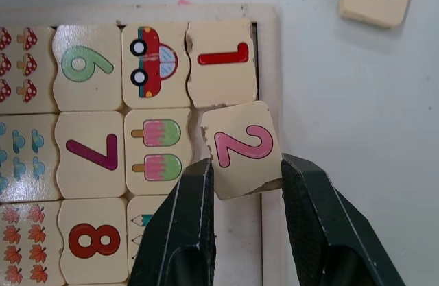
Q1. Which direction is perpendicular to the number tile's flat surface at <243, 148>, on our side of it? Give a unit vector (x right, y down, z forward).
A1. (-0.08, -0.28, -0.96)

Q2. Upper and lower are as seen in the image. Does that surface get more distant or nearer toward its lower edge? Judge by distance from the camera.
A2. nearer

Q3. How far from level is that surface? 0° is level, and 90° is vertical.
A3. 16°

